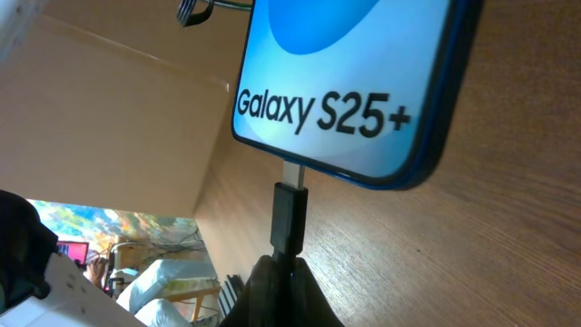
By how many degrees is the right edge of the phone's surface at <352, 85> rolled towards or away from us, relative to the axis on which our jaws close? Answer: 50° towards
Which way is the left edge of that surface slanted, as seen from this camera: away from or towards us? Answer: away
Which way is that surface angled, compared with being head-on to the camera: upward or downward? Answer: up
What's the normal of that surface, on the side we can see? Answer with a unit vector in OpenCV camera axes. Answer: [-0.76, -0.11, -0.64]
